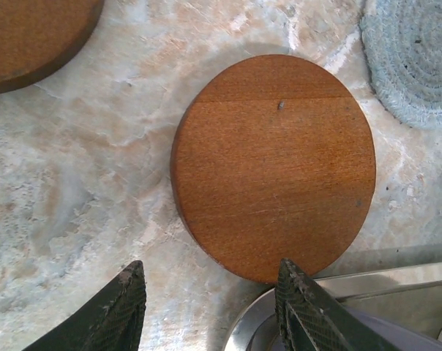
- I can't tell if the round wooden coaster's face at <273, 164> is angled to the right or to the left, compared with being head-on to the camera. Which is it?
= right
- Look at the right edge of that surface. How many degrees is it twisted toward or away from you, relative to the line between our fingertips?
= 18 degrees away
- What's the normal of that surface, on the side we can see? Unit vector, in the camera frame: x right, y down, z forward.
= x=0.35, y=0.02, z=-0.94
